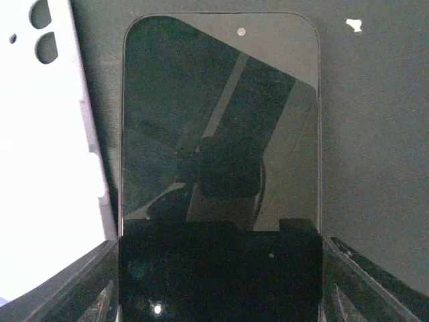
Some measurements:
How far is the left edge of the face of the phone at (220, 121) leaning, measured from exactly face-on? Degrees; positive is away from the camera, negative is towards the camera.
0
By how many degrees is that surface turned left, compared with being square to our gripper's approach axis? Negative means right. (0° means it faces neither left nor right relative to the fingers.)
1
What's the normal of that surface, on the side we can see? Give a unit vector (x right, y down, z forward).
(-0.03, -0.04, -1.00)
